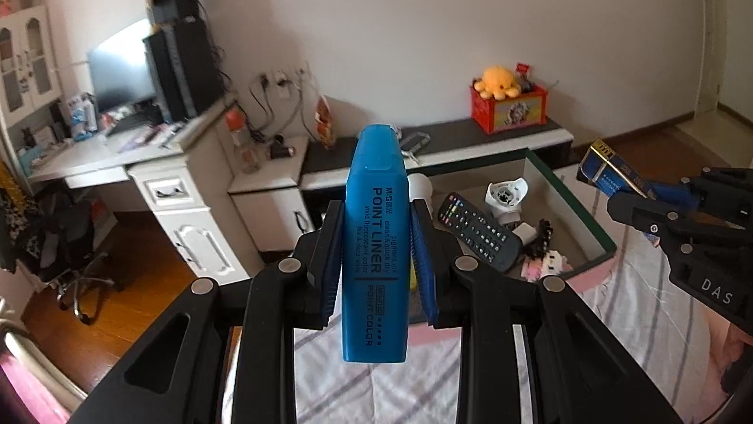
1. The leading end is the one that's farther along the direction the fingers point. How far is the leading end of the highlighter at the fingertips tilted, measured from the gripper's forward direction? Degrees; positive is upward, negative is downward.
39
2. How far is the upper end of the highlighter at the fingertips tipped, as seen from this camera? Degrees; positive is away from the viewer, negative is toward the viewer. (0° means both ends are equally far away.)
16
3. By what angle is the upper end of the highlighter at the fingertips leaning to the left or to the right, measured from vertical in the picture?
right by 1°
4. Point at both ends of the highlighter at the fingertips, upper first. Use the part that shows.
(377, 124) and (375, 362)
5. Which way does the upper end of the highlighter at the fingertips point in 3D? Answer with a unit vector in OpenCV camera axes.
[0.01, -0.94, 0.34]
